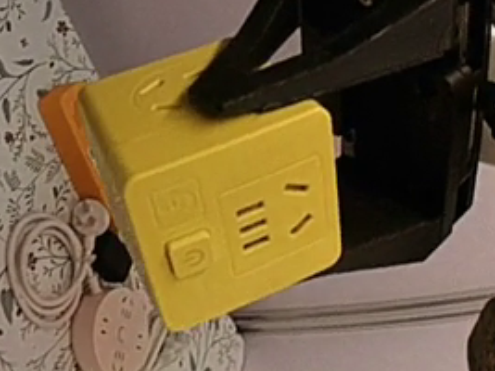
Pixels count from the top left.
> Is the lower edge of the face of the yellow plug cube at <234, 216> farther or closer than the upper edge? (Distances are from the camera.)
Farther.
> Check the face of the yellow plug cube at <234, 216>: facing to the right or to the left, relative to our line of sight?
Right.
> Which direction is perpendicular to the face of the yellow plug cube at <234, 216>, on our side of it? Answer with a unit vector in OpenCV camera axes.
(0.44, 0.48, -0.76)
